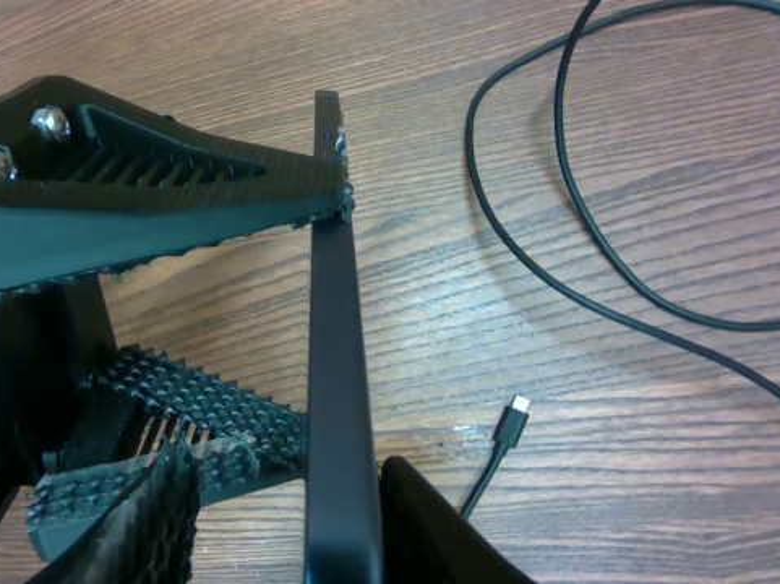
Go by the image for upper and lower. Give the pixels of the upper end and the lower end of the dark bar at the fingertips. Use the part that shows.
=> (330, 218) and (348, 581)
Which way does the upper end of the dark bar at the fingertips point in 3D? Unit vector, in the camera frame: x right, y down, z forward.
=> x=-0.11, y=-0.73, z=0.67
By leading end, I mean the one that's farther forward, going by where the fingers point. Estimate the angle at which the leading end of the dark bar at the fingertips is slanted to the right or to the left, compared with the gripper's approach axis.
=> 0°
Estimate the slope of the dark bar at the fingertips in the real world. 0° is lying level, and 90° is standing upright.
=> 28°
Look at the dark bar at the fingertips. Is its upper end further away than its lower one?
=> yes
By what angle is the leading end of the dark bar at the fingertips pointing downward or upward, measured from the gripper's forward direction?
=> up by 22°
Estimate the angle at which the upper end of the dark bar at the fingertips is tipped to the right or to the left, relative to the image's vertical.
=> left by 3°
